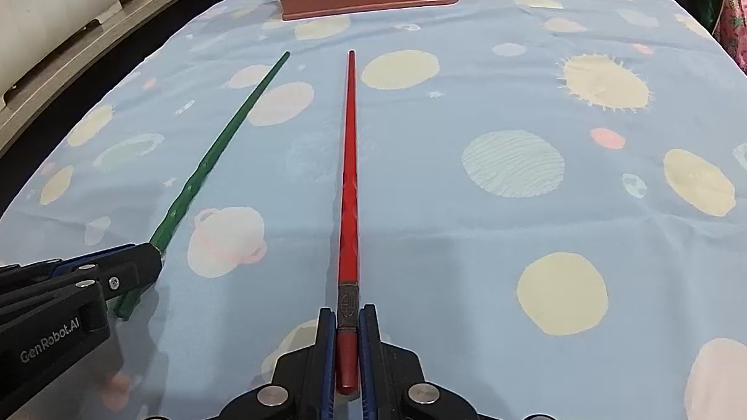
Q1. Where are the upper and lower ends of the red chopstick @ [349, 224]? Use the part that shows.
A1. [351, 51] and [346, 397]

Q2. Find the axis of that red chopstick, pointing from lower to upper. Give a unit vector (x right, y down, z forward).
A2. x=-0.03, y=-0.71, z=0.70

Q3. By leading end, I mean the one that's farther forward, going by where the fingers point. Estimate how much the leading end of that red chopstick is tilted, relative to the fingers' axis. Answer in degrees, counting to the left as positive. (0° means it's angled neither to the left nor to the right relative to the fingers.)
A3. -1

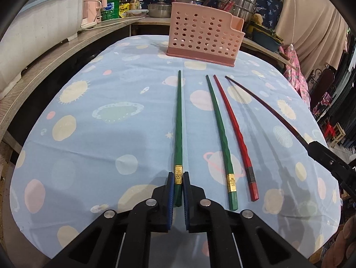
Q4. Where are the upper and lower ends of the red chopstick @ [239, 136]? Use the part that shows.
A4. [214, 75] and [255, 201]

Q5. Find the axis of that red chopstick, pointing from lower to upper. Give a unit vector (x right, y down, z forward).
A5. x=-0.04, y=-0.81, z=0.59

